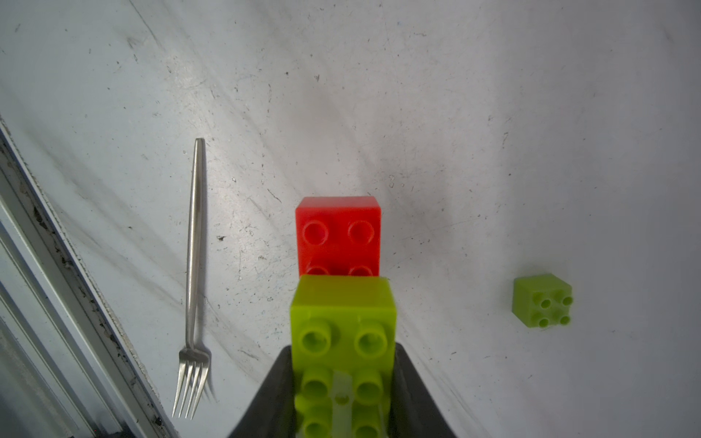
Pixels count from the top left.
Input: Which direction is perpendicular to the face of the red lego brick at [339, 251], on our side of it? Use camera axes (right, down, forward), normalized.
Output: [0.07, 0.22, -0.97]
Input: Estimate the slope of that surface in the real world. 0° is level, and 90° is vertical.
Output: 4°
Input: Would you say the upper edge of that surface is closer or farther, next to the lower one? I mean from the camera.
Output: closer
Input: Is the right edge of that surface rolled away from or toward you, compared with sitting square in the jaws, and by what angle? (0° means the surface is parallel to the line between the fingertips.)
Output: 2° away
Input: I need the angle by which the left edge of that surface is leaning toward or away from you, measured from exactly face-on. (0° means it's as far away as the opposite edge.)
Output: 1° toward
